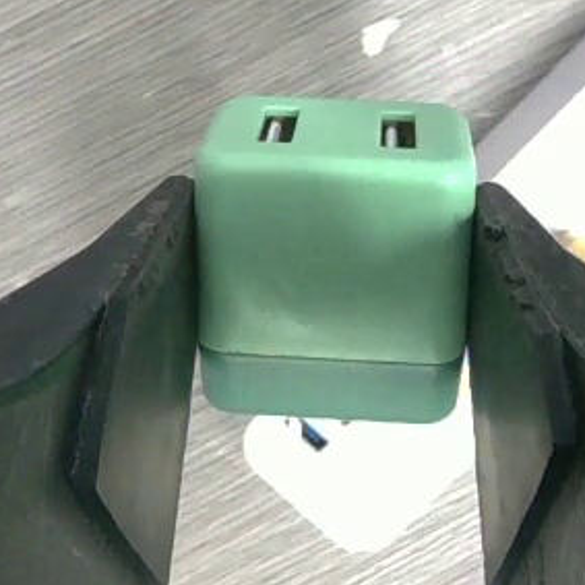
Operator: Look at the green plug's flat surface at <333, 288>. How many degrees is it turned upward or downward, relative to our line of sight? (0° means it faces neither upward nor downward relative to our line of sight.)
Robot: 33° downward
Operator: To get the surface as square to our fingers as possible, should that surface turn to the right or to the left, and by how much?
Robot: turn it 5° to the right
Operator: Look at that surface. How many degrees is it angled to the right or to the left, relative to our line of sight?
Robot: 5° to the left
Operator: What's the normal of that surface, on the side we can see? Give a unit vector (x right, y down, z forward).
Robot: x=-0.12, y=0.54, z=-0.83
